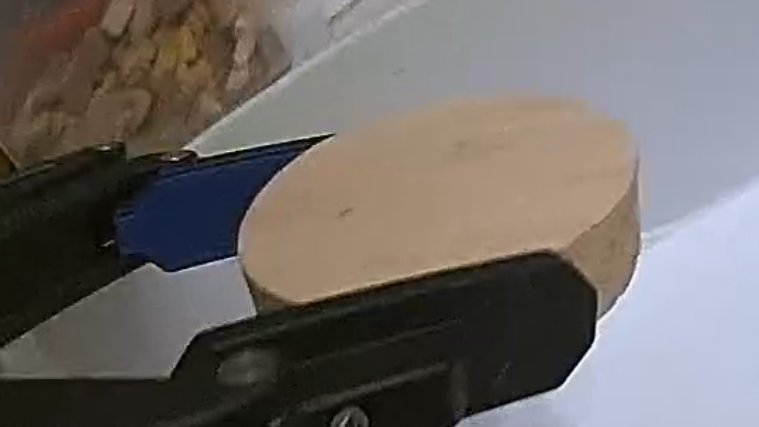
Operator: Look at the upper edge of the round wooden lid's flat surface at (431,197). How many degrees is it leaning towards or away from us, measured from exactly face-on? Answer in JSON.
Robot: {"direction": "away", "degrees": 61}
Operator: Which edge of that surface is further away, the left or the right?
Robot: Left.
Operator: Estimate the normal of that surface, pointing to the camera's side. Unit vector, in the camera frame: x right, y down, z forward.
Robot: [-0.24, -0.85, -0.47]
